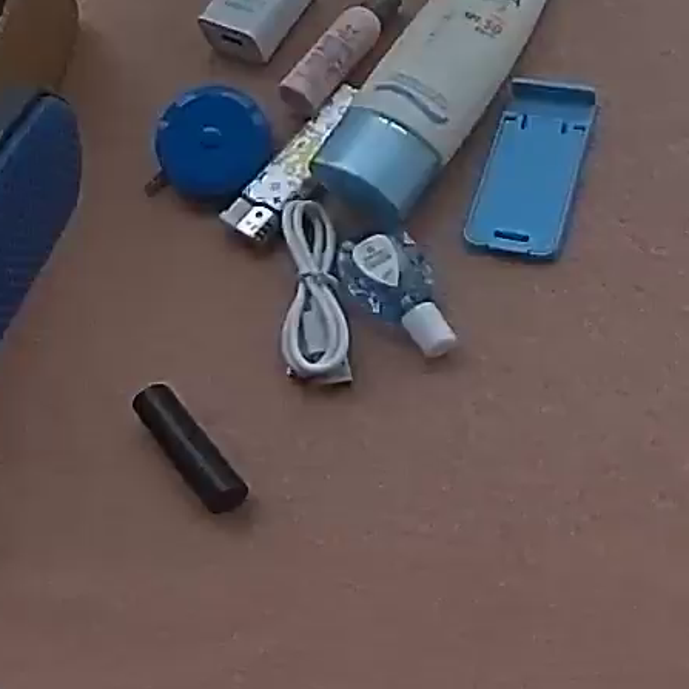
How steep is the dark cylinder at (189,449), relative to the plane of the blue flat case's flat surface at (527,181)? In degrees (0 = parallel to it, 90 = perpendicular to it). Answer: 3°
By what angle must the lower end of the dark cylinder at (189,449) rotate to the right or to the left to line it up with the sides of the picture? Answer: turn it 37° to the left
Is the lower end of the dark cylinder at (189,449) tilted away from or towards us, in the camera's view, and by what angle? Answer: 23° towards us
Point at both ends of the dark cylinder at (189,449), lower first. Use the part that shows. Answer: (236,510) and (144,387)
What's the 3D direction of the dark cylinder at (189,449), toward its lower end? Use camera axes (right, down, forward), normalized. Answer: [0.60, 0.69, -0.39]
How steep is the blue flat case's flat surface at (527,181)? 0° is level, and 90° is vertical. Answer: 0°
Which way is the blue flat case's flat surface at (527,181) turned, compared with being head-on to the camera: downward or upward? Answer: upward
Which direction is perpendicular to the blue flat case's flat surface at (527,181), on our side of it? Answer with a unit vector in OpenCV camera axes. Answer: [-0.23, -0.37, -0.90]
